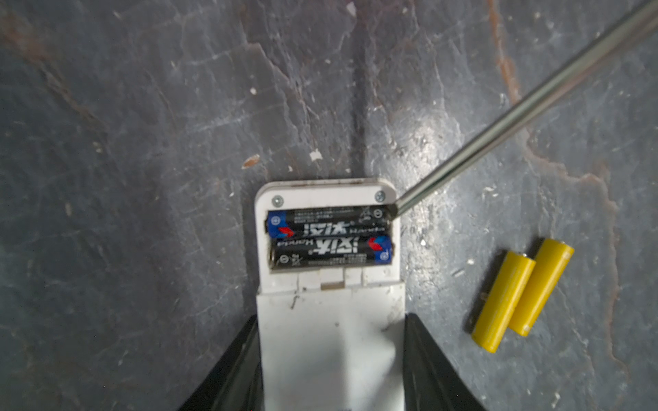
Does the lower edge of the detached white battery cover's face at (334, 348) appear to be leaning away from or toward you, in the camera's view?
away
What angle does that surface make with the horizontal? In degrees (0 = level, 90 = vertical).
2 deg
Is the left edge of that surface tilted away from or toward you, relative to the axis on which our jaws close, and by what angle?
5 deg toward
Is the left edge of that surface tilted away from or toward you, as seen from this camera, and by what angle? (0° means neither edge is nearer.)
7 deg toward
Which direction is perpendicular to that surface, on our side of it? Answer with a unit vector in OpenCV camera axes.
x=0.08, y=0.13, z=-0.99
